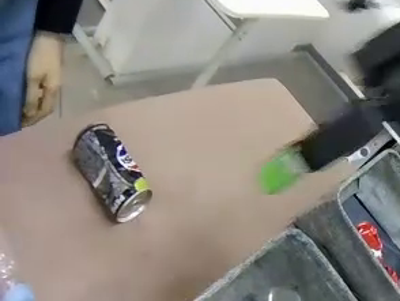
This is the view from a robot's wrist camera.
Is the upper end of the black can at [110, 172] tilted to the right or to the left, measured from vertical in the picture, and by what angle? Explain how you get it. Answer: Ends: upper [84, 129]; lower [138, 214]
Result: left by 33°
